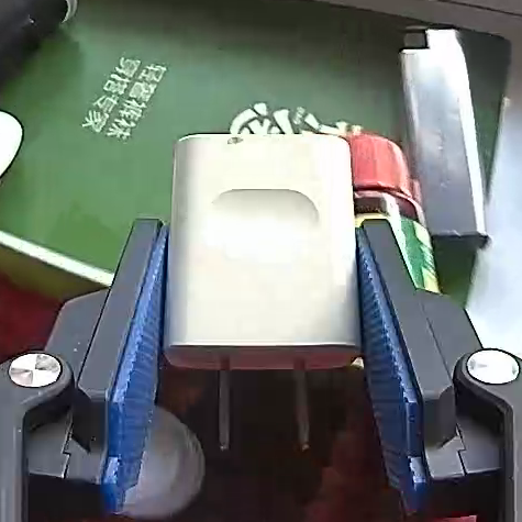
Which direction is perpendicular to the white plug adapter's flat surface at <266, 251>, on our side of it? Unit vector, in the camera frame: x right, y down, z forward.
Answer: [0.00, -0.27, -0.96]
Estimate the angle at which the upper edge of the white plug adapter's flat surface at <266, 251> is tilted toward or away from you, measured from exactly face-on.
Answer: 16 deg away
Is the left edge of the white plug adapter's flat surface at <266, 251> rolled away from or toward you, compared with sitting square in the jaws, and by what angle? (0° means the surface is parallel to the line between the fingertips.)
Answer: 1 deg away
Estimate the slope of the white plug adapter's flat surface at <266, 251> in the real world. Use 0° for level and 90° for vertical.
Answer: 11 deg
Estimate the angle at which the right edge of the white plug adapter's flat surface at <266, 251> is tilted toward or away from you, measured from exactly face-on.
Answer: 1 deg away
